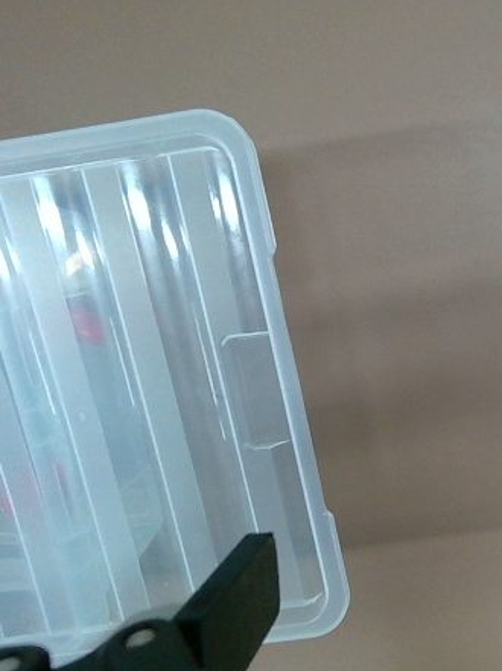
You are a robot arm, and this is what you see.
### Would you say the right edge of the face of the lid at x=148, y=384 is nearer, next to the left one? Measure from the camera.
Yes

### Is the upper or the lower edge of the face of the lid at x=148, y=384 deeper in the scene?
The lower edge

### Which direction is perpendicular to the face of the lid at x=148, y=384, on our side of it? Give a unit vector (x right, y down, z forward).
x=-0.44, y=0.19, z=-0.88

